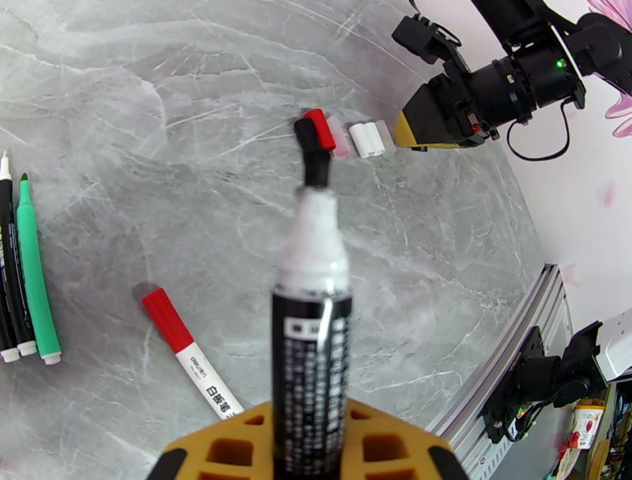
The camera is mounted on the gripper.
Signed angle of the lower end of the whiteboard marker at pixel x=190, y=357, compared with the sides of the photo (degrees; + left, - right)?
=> -34
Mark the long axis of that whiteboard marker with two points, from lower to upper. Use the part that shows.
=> x=235, y=417 and x=151, y=293
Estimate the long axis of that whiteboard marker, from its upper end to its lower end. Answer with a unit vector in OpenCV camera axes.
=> x=0.52, y=0.85, z=0.02
